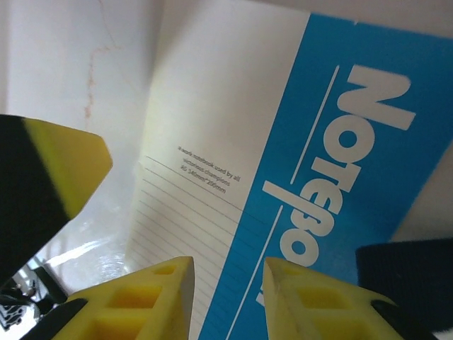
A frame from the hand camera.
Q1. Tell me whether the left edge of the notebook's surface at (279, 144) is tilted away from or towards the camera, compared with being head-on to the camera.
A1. away

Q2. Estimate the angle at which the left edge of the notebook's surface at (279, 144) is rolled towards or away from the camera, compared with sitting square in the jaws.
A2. away by 32°

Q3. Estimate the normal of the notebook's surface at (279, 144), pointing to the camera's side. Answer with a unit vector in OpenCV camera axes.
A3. [-0.53, 0.19, -0.82]

